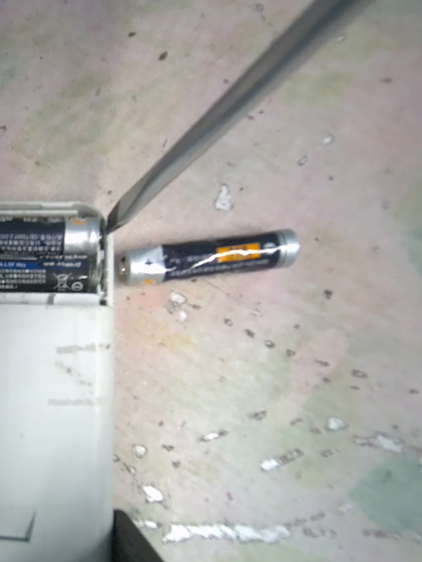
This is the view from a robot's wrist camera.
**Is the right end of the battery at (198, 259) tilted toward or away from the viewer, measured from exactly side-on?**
away from the viewer

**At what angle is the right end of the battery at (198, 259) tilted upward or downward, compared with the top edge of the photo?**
7 deg upward

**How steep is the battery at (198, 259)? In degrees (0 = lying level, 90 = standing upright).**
6 deg

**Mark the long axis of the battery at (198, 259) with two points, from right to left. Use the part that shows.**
(299, 246) and (117, 270)

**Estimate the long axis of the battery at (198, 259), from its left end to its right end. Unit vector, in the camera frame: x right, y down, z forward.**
(0.85, -0.09, 0.52)

